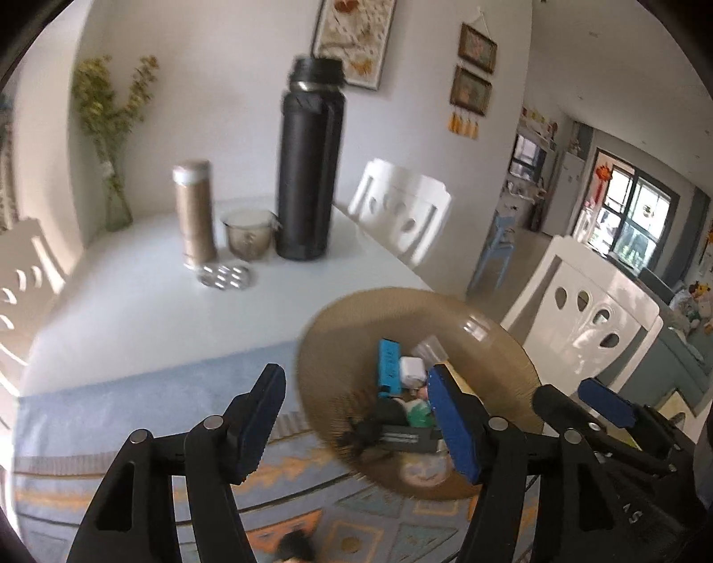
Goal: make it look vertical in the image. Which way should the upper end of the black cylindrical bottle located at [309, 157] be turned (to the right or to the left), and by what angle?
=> Turn it left by 5 deg
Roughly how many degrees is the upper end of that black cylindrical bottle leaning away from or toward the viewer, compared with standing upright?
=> Away by 2 deg
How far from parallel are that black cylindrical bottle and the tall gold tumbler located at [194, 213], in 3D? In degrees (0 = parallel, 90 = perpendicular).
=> 2 deg
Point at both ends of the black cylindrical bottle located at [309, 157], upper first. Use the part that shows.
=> [321, 57] and [302, 260]
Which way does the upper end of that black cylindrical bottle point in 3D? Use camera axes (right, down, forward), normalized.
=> [0.13, -0.85, -0.51]
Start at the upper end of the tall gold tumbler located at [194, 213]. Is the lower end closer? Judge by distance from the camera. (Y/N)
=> N
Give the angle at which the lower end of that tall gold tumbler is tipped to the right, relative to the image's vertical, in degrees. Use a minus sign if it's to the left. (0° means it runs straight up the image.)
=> 6
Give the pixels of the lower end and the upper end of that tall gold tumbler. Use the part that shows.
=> [202, 265] and [191, 160]
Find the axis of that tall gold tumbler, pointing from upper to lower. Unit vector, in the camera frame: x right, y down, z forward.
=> [-0.13, 0.83, 0.54]
